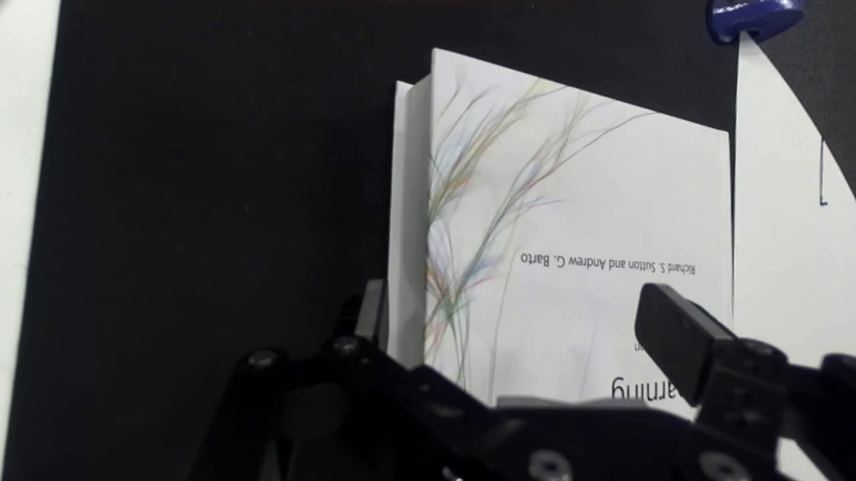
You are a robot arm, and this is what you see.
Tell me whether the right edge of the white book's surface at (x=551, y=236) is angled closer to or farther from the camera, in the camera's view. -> Farther
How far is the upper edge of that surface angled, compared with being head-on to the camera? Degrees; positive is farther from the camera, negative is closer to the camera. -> 5
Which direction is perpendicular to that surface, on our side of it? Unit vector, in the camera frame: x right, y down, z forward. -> [0.47, -0.05, -0.88]
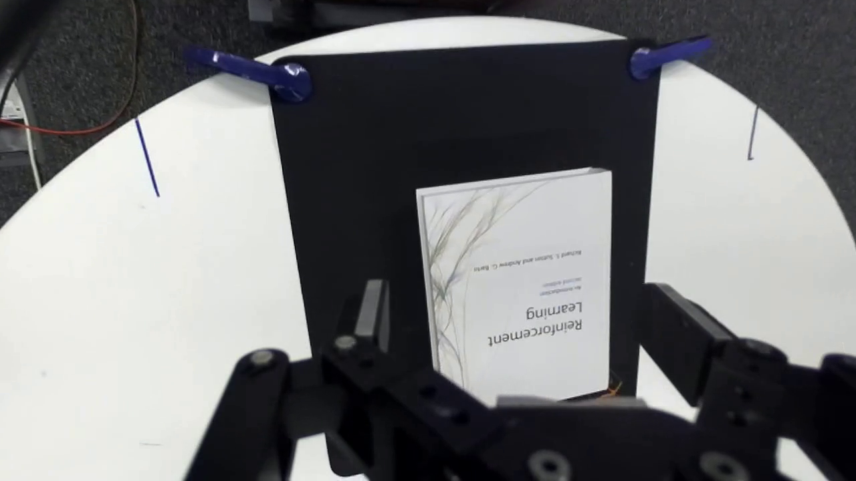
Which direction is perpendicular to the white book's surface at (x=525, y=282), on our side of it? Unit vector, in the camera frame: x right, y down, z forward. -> [0.25, 0.26, -0.93]
